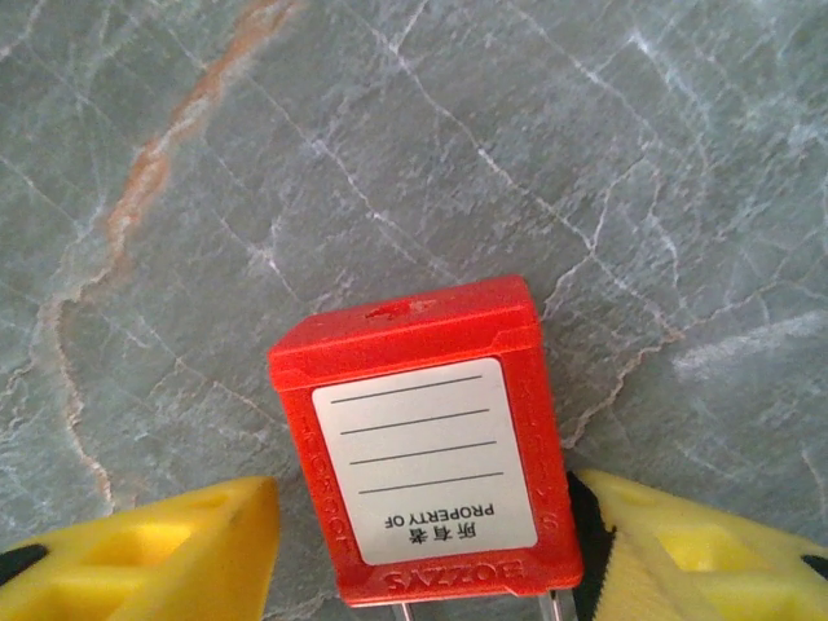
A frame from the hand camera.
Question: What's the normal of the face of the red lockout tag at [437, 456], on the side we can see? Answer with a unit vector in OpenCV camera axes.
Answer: (-0.12, 0.26, -0.96)

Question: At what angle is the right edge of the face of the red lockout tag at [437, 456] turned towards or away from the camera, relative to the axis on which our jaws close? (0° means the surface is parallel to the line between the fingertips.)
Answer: 6° towards

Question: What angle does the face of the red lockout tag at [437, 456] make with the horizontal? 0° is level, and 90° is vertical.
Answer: 0°

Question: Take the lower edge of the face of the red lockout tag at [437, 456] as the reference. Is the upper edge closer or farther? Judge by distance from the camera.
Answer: Closer

